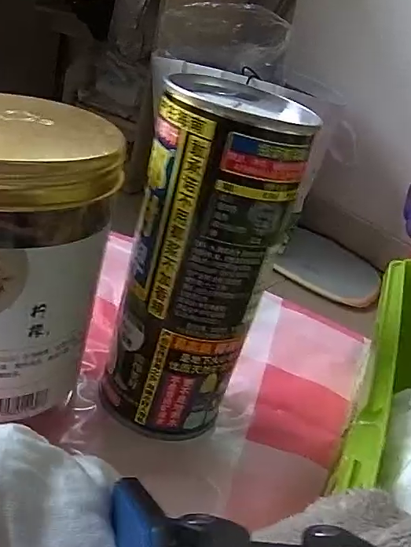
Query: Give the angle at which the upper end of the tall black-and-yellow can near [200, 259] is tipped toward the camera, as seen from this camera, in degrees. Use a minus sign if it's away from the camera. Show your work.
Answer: Ends: upper [246, 84]; lower [146, 432]
Axis, lower to upper (right, down, forward): (0.27, -0.87, -0.42)
Result: 26
